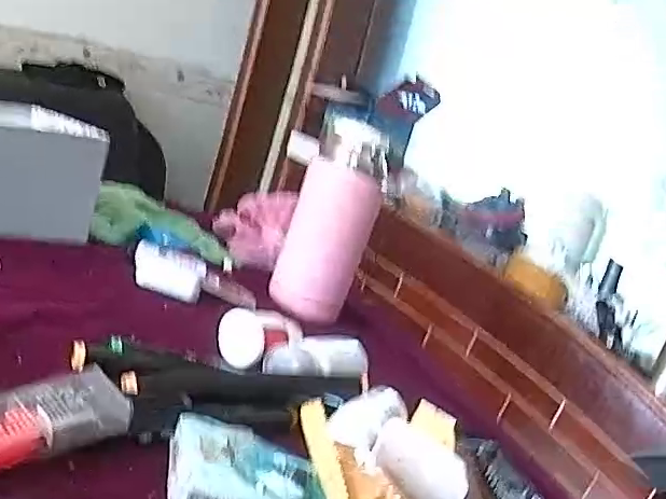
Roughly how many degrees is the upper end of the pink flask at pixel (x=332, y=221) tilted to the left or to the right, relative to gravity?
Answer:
To the left by 1 degree
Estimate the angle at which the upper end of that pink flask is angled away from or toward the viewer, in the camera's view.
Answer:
Toward the viewer by 5 degrees
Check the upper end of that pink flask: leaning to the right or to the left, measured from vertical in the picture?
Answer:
To the right
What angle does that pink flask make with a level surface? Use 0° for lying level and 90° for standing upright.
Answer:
88 degrees
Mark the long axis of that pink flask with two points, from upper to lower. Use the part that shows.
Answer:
(x=363, y=122) and (x=297, y=319)
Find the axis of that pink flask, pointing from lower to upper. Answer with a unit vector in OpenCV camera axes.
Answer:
[0.37, -0.92, -0.12]
